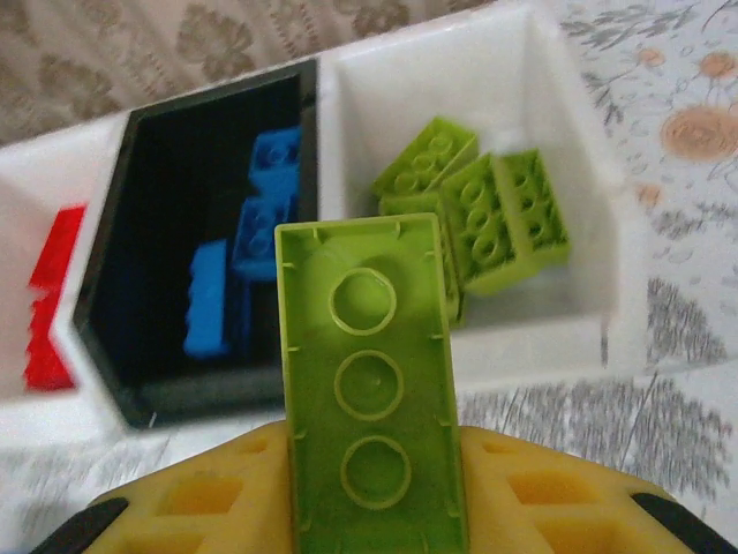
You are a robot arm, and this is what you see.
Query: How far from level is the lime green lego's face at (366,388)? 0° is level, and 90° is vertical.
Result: 24 degrees
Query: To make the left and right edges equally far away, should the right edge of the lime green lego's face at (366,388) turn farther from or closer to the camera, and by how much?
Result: turn it 1 degree closer to the camera
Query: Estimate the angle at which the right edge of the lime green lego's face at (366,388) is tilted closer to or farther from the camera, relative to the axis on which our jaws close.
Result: 2 degrees farther from the camera
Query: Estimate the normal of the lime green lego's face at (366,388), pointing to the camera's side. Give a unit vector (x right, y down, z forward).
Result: (0.02, -0.18, -0.98)
